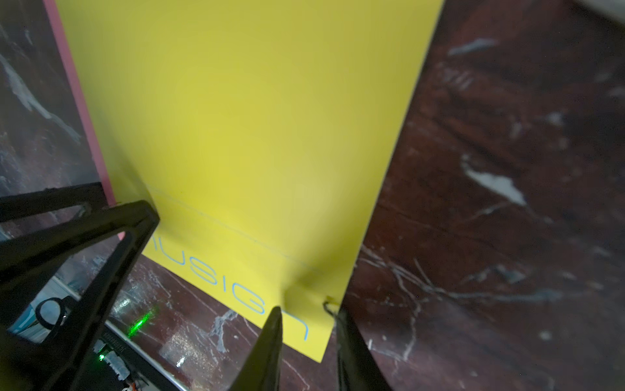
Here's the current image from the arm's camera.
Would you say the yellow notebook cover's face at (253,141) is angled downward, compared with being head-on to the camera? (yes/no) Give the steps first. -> Normal (right, down, forward): x=-0.34, y=0.44, z=-0.83
Result: yes
